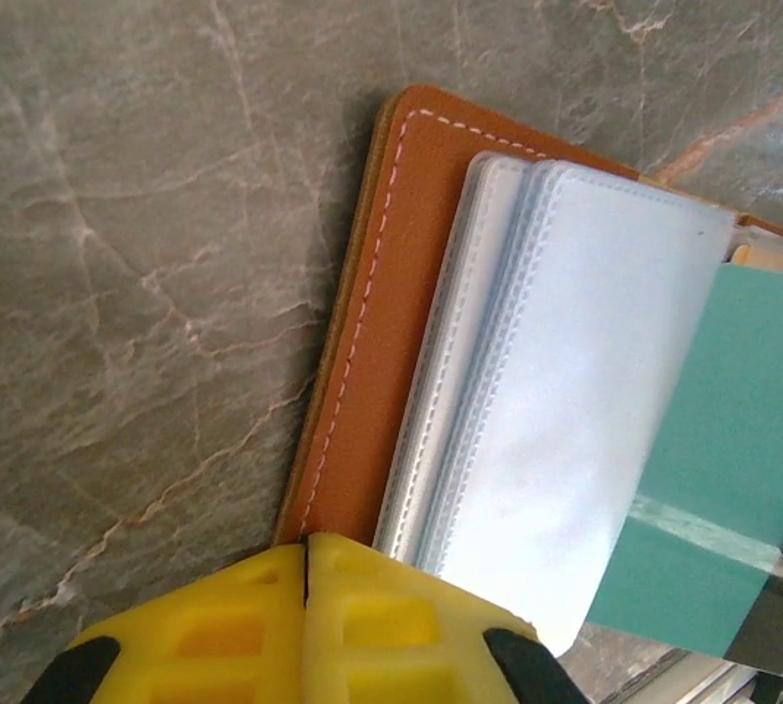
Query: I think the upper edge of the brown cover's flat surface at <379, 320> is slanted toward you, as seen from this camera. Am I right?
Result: yes
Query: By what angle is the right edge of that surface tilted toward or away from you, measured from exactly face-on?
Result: 30° away from me
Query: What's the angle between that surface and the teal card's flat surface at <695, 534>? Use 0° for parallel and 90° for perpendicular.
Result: 29°
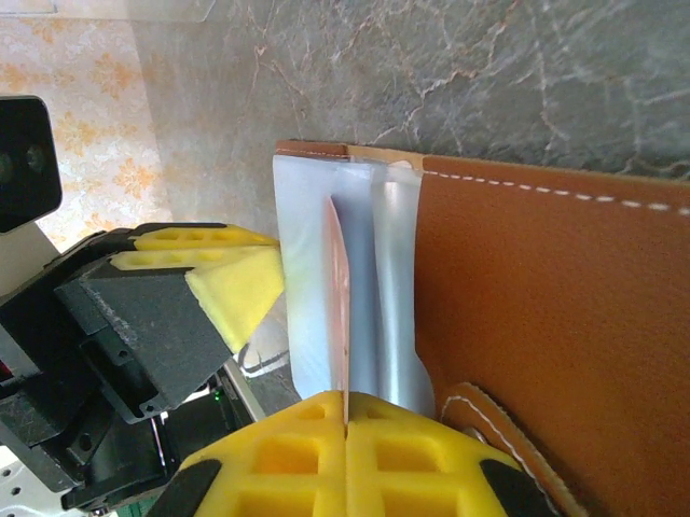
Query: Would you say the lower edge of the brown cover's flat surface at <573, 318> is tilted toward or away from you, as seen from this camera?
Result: away from me
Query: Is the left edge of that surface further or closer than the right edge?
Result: further
